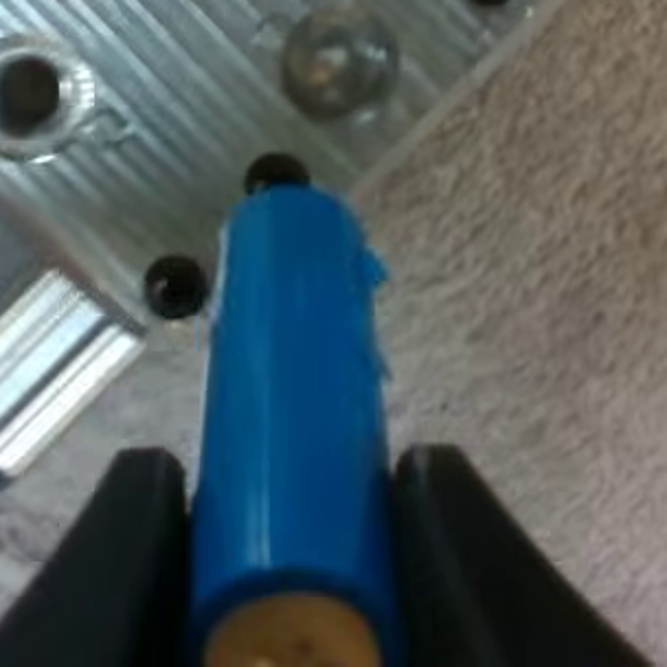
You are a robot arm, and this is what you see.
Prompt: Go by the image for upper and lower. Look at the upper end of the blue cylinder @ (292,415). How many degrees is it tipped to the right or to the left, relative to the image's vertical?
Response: Right by 1 degree

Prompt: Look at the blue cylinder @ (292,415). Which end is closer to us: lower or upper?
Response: Lower

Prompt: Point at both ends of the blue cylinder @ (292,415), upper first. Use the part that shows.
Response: (296,187) and (289,661)

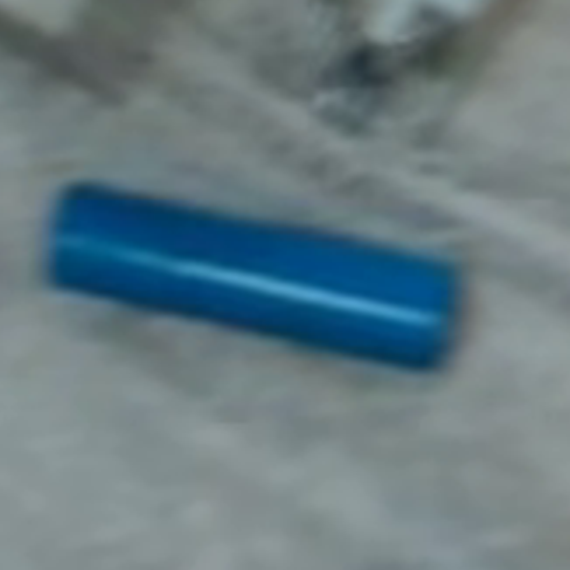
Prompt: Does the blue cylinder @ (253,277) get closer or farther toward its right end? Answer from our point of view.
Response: Closer

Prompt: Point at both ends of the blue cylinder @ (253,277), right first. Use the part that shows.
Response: (457,321) and (50,232)

